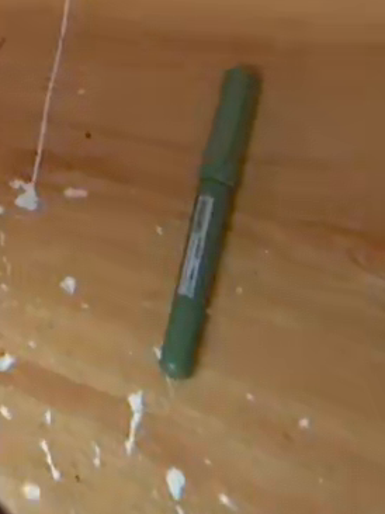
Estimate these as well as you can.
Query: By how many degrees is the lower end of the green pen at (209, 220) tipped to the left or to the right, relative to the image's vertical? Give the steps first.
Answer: Ends: lower (172, 377); upper (246, 66)
Result: 13 degrees left
